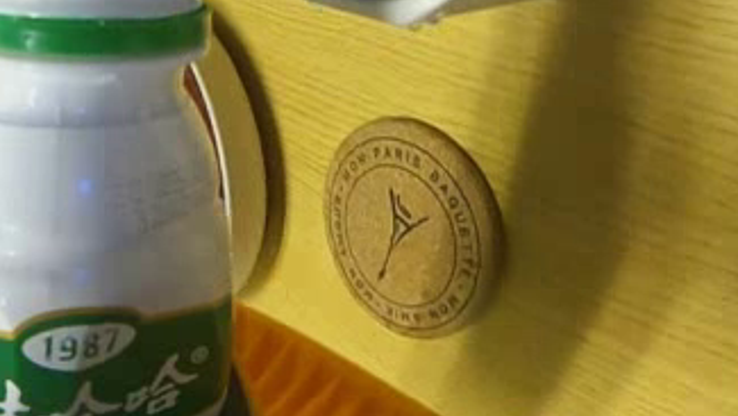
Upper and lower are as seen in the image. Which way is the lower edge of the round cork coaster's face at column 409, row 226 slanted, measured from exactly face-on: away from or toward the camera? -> away from the camera
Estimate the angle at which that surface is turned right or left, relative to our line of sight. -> left by 47 degrees
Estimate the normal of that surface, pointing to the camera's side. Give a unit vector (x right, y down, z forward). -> (-0.74, 0.26, -0.63)
